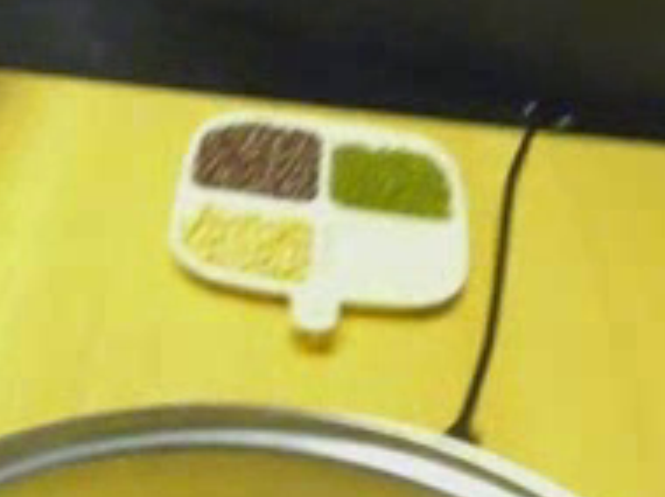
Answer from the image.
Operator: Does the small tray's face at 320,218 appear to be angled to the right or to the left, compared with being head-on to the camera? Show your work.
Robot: Normal (right, down, forward): [0.18, -0.71, -0.68]
Result: To the right
